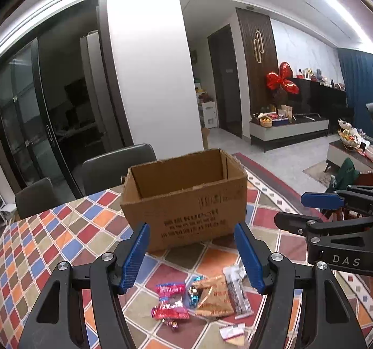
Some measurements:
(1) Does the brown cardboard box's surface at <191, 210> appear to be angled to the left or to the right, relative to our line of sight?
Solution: Right.
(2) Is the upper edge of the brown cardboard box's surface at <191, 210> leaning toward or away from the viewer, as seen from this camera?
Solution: Toward.
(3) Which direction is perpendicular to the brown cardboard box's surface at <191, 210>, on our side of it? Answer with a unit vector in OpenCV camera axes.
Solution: x=0.14, y=0.49, z=-0.86
